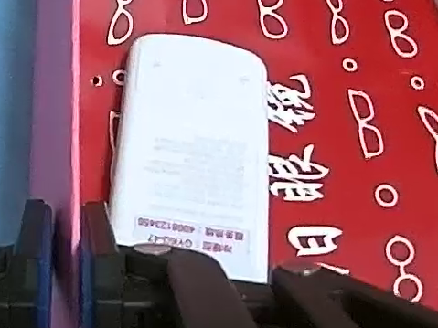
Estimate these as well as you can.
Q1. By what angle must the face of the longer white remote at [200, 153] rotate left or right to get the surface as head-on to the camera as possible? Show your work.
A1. Normal (right, down, forward): [0.24, -0.51, -0.83]
Result: turn it 15 deg left

